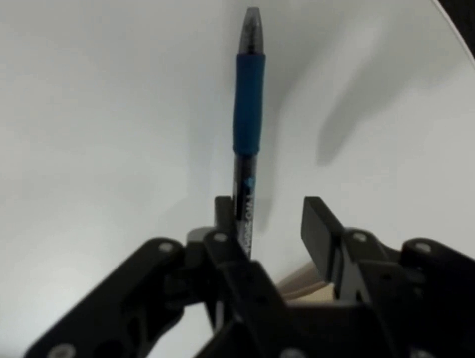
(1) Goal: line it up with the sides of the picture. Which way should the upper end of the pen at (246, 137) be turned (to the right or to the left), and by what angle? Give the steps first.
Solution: Ends: upper (252, 7); lower (241, 257)
Result: Turn it left by 3 degrees
